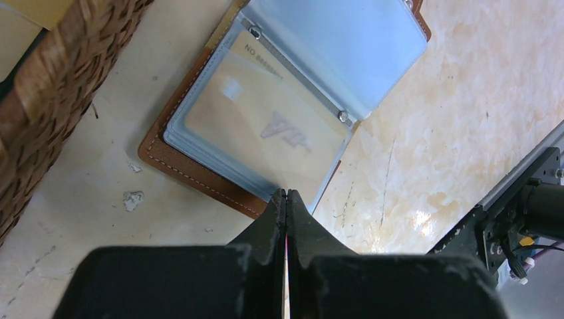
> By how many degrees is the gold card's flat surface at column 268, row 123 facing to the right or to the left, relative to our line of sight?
right by 29°
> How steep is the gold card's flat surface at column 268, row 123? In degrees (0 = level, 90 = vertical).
2°
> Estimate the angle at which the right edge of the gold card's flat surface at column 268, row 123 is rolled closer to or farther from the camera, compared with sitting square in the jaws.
farther by 33°
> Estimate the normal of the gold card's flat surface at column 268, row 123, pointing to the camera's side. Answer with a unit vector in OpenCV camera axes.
[0.53, 0.12, -0.84]
